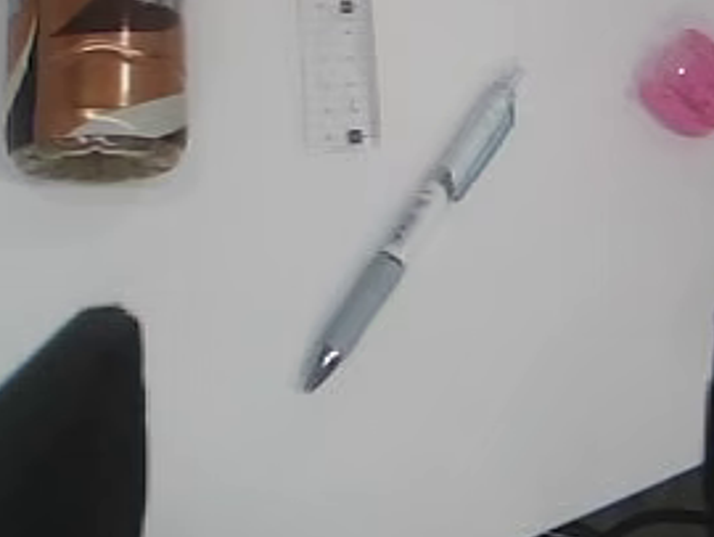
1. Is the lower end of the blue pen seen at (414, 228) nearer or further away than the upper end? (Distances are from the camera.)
nearer
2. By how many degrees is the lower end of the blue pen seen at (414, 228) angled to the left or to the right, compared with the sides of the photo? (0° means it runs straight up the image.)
35 degrees left
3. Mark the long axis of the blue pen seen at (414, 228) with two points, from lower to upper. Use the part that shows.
(302, 387) and (523, 75)
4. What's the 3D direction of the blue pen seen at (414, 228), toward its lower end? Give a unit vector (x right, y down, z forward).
(-0.57, 0.77, -0.28)
